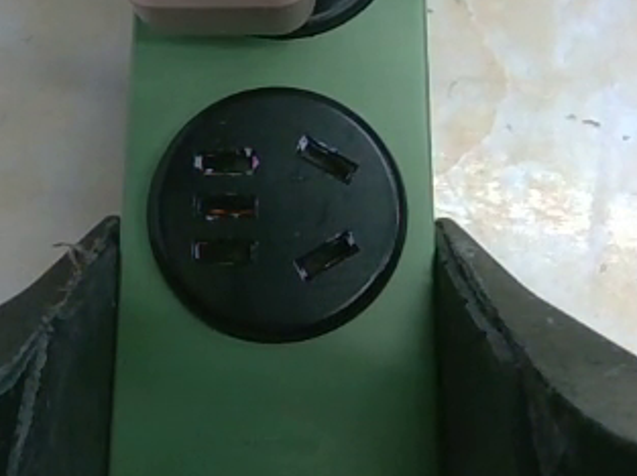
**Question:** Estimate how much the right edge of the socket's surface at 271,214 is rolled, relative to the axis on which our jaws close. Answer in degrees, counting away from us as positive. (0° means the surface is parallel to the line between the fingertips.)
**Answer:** 0

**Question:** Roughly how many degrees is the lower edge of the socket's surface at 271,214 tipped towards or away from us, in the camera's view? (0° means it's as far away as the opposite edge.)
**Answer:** 11° towards

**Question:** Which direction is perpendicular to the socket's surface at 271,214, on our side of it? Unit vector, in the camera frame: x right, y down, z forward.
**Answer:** [0.04, -0.17, -0.98]

